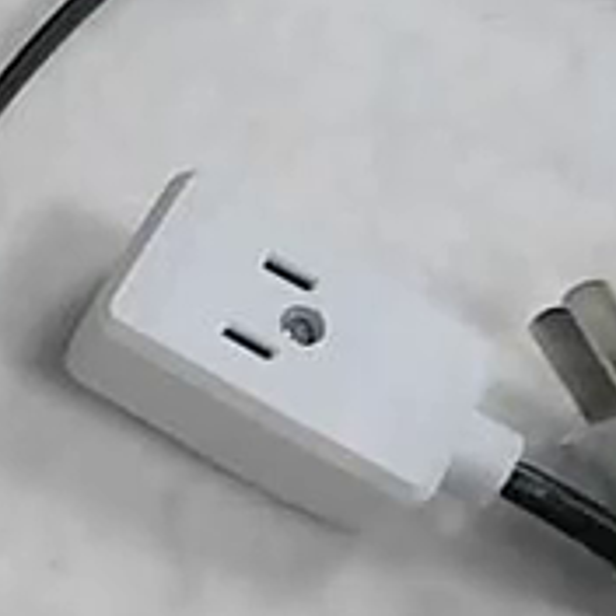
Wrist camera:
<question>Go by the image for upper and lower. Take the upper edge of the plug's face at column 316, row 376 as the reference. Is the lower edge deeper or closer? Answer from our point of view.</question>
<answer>Closer.</answer>
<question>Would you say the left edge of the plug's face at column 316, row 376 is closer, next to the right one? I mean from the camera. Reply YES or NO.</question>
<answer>YES</answer>
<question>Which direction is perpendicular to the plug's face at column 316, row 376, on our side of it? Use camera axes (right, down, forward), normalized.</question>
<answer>[0.37, -0.46, -0.81]</answer>
